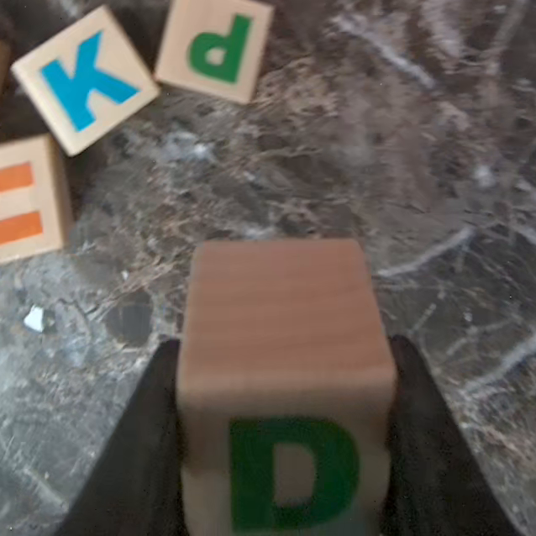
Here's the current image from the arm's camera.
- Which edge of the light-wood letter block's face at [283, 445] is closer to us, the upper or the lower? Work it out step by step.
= Normal (right, down, forward): x=0.08, y=0.55, z=-0.83
Result: Upper
